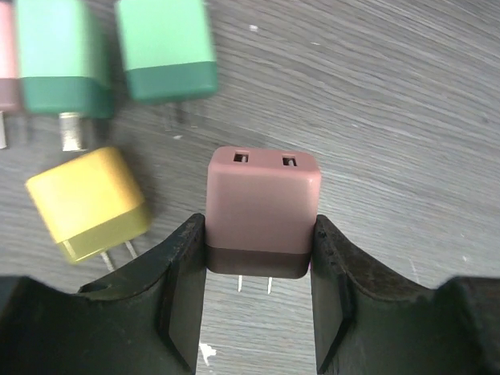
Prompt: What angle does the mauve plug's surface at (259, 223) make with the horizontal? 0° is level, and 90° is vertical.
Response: 18 degrees

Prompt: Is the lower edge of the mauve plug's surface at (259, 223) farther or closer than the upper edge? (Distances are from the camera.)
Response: Farther

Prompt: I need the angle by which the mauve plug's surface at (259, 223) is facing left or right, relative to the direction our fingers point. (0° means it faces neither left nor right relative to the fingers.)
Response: 0 degrees

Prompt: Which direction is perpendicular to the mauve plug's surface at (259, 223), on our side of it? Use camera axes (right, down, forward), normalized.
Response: [-0.03, 0.34, -0.94]

